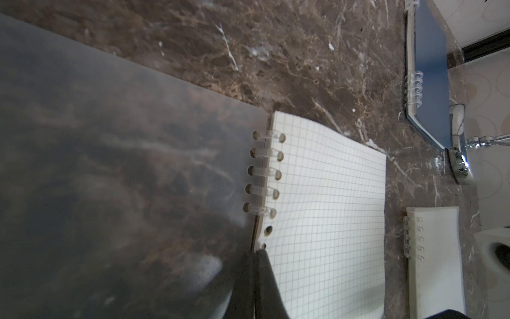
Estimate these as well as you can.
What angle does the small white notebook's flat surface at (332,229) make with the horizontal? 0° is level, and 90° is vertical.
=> 1°.
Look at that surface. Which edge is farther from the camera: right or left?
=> Right.
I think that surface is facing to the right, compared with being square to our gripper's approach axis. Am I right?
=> Yes.
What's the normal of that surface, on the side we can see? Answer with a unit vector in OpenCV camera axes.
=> x=0.53, y=-0.06, z=-0.85
